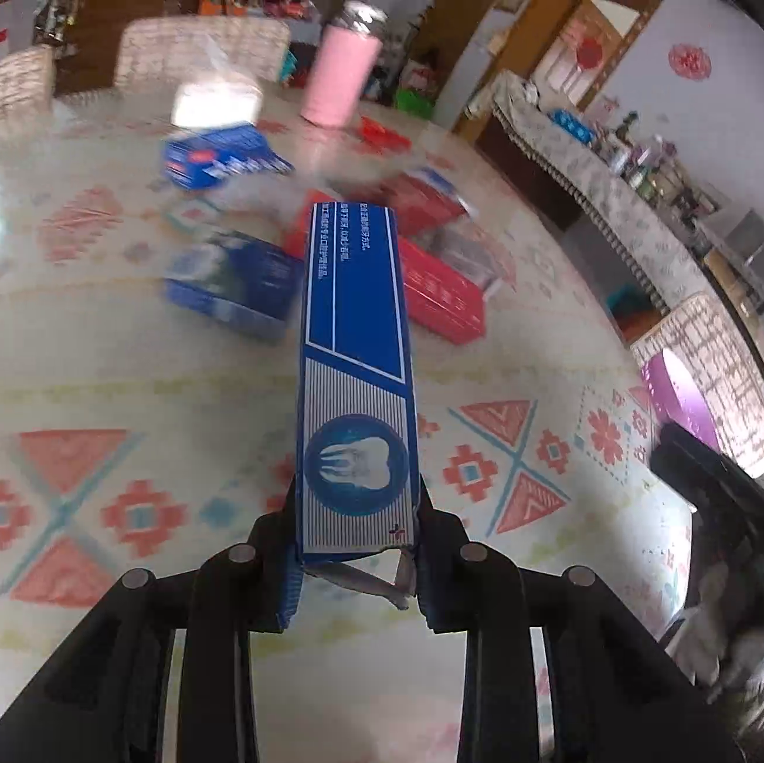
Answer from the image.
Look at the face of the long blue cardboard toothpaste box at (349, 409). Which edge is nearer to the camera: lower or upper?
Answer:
Lower.
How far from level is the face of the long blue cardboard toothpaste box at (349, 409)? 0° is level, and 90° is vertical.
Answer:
19°.
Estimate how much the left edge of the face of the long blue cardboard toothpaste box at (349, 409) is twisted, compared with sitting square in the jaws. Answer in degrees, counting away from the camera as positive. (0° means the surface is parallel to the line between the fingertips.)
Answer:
-2
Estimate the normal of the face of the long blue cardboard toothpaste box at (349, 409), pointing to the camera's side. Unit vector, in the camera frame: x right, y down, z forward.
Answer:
x=0.11, y=-0.38, z=-0.92
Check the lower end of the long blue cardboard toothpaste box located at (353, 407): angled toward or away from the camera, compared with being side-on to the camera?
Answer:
Toward.
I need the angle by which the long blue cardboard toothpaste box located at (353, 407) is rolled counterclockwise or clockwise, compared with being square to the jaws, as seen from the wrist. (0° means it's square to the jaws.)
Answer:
1° counterclockwise.
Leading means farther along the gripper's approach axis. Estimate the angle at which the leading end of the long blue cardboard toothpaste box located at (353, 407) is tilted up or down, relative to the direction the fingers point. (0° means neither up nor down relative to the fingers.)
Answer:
55° up.
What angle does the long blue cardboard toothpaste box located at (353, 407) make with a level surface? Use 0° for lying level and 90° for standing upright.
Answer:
10°.
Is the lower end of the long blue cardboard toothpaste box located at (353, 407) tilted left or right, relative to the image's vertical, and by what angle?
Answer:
1° right.
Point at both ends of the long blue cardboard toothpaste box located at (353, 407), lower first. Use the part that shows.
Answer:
(356, 612) and (351, 201)
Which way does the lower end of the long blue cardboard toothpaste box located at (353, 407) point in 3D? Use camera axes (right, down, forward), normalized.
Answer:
x=0.04, y=0.93, z=-0.36
